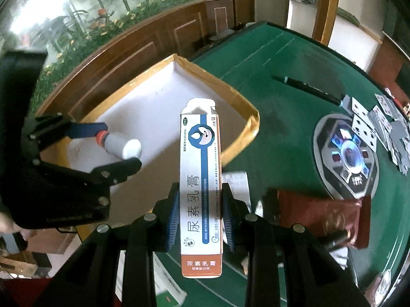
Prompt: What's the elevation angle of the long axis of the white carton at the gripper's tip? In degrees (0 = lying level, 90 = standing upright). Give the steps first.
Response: Ends: upper [198, 98]; lower [203, 277]
Axis, lower to upper (right, down, forward): [-0.03, -0.97, 0.25]
Up: [-0.11, -0.41, -0.91]
Result: 10 degrees

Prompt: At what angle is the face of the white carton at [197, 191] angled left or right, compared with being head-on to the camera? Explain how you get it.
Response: Normal (right, down, forward): [0.01, -0.25, -0.97]
Result: 2 degrees left

